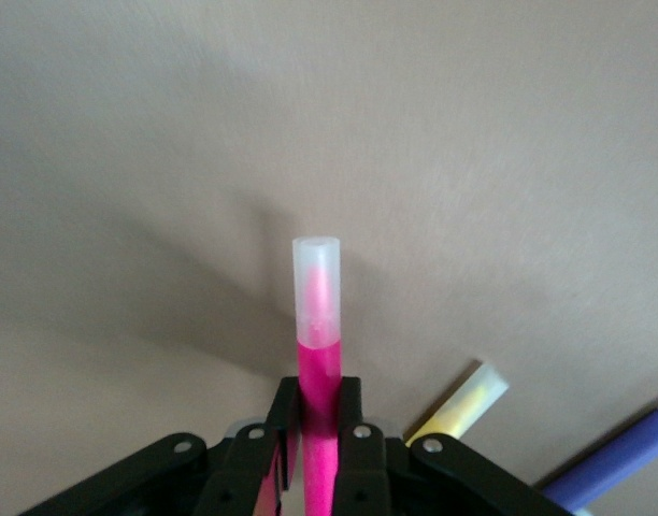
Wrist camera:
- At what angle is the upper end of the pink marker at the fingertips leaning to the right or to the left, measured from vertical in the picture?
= 0 degrees
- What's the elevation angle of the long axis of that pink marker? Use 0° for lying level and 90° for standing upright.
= 2 degrees
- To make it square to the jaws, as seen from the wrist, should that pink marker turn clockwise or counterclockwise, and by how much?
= turn it 2 degrees counterclockwise
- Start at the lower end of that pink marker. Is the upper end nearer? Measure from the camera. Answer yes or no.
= yes
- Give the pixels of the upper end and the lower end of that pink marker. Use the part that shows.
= (319, 238) and (321, 515)
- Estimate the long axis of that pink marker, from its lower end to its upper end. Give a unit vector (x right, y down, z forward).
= x=0.00, y=-0.97, z=-0.26
